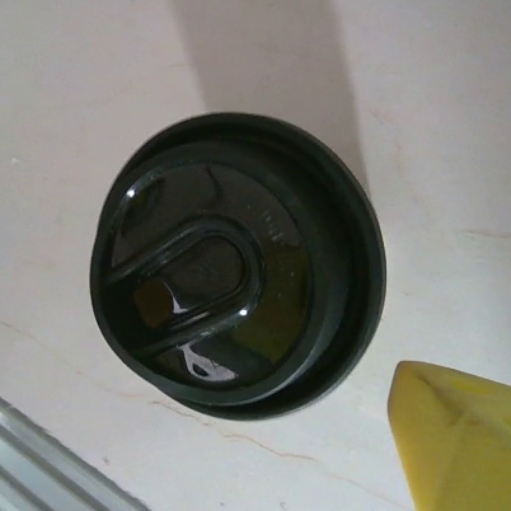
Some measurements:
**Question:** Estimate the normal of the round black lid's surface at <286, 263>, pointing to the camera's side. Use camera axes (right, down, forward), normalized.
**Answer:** [-0.34, 0.14, -0.93]

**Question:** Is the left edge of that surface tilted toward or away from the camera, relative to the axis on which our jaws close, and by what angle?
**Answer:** away by 28 degrees

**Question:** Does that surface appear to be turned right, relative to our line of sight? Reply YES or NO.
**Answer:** NO

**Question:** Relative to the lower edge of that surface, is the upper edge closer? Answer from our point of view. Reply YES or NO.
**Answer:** YES

